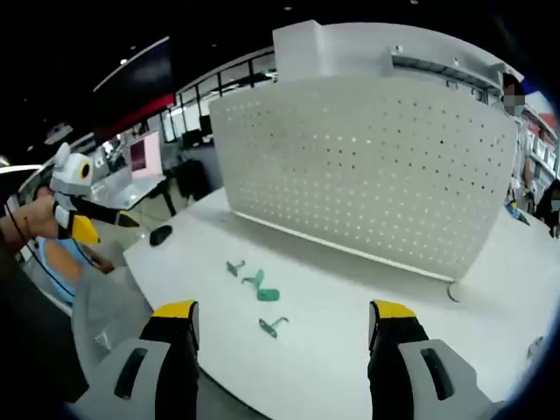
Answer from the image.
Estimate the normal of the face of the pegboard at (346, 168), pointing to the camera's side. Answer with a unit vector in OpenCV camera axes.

(-0.57, 0.47, -0.68)

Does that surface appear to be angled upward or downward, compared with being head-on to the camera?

down

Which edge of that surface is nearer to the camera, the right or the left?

right

